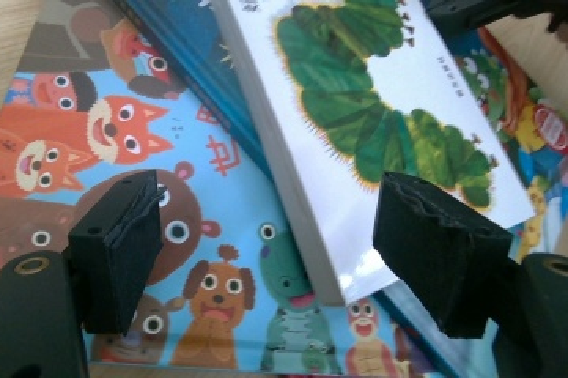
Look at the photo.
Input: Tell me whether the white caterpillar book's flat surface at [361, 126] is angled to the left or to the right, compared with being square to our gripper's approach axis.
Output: Right
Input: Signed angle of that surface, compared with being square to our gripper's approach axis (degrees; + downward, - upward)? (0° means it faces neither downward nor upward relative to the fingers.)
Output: -36
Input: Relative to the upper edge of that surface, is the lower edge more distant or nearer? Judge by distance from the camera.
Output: Nearer
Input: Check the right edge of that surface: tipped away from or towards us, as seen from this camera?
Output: Away
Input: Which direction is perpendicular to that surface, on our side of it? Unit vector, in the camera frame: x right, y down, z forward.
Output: x=0.43, y=-0.30, z=-0.85
